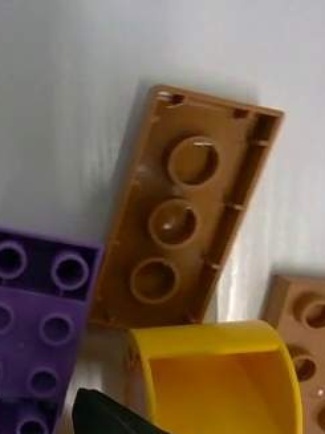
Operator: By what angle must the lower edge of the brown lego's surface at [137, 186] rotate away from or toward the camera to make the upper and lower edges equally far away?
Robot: Turn it 4° toward the camera.
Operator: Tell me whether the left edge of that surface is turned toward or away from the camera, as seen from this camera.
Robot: Toward.
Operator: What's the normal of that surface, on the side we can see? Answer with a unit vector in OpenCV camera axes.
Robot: x=0.26, y=0.12, z=-0.96
